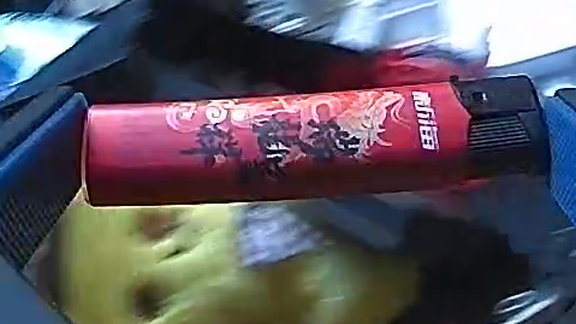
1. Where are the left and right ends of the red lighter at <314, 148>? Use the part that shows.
<82, 163> and <545, 120>
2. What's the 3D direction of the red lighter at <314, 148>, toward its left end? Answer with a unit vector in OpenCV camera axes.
(-1.00, 0.09, -0.02)
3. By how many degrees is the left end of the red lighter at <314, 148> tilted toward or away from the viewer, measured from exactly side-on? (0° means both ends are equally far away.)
toward by 3 degrees
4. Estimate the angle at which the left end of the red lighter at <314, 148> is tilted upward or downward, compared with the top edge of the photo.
down by 5 degrees
